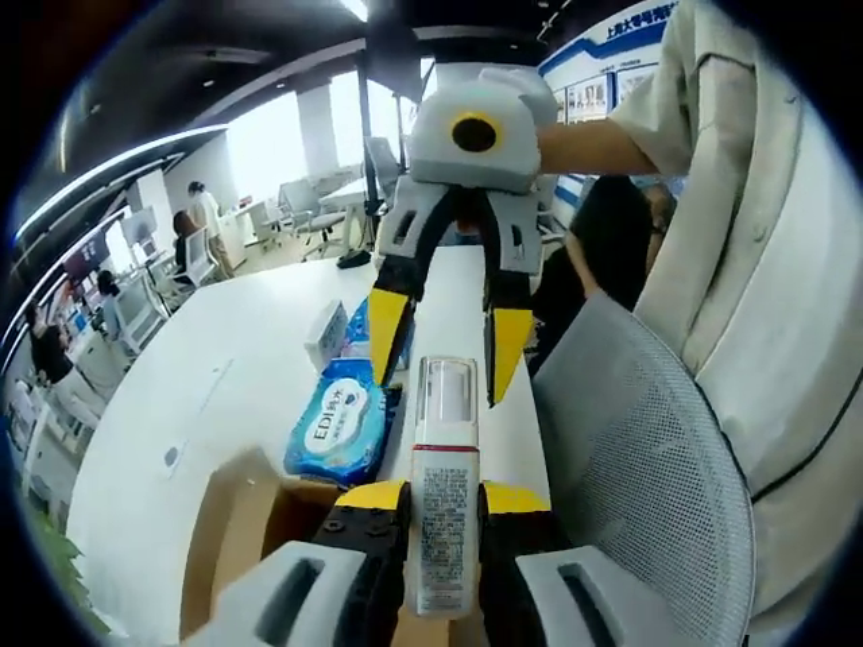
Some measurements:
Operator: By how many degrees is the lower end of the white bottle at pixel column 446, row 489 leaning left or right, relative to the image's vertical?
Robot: 2 degrees left
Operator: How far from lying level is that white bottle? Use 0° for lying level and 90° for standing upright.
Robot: 18 degrees
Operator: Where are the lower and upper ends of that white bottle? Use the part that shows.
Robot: column 442, row 617 and column 449, row 357
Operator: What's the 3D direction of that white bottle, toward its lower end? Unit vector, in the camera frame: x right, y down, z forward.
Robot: (-0.05, 0.82, -0.56)
